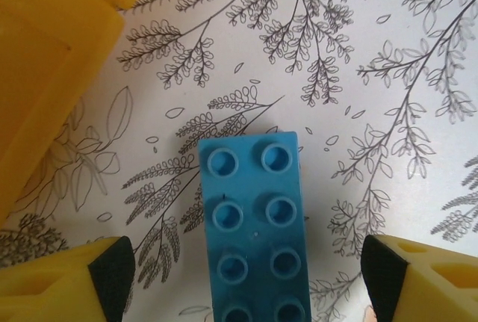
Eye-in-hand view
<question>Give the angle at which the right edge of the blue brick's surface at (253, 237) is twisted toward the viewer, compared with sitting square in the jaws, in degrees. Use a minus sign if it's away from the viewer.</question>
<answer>0</answer>
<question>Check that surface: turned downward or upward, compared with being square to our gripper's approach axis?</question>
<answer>Upward.</answer>
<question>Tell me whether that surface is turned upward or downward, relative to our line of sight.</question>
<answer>Downward.</answer>
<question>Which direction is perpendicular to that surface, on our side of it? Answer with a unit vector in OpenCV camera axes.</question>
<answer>(-0.01, 0.07, -1.00)</answer>
